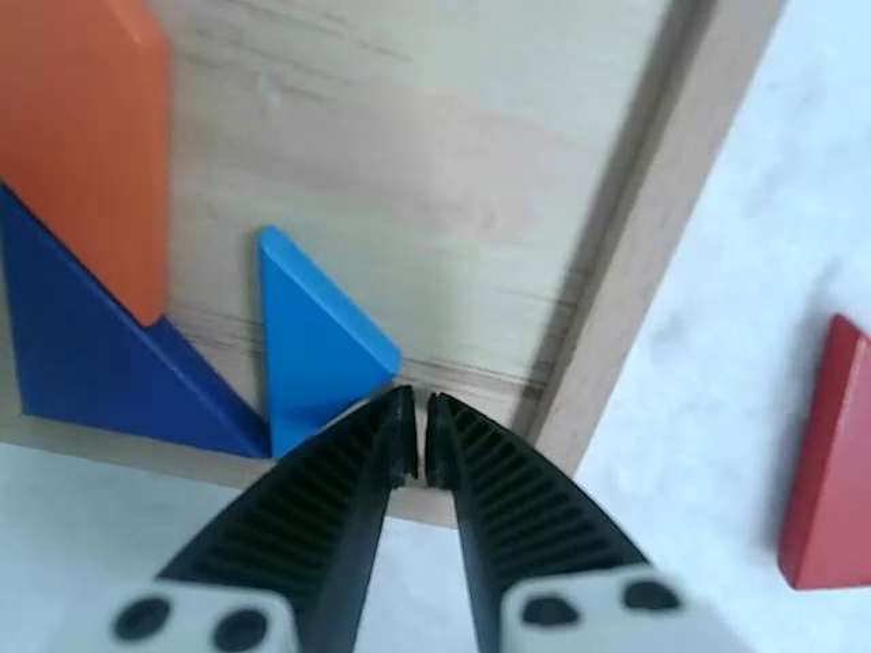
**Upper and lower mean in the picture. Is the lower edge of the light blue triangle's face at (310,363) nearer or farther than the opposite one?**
Farther.

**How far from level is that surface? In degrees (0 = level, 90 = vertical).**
1°.

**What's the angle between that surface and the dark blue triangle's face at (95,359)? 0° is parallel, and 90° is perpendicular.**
4°.

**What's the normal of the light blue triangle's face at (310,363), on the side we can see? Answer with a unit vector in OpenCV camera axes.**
[-0.06, 0.49, -0.87]

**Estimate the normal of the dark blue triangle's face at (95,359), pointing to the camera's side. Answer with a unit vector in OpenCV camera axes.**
[-0.09, 0.44, -0.89]

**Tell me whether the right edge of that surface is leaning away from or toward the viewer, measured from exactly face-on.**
Toward.

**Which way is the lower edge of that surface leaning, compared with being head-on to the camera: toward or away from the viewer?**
Away.

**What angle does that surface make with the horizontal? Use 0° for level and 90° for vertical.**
3°.

